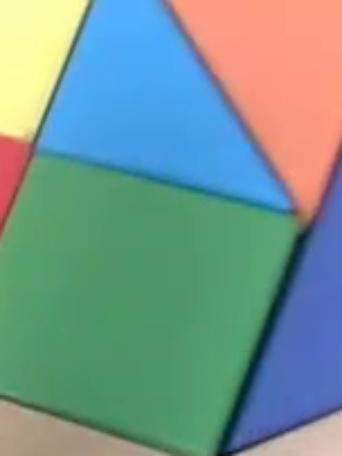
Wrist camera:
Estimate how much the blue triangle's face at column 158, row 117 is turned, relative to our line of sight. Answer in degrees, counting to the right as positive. 8
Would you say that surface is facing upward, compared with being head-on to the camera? Yes
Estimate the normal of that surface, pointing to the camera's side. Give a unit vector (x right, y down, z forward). [0.14, -0.45, -0.88]
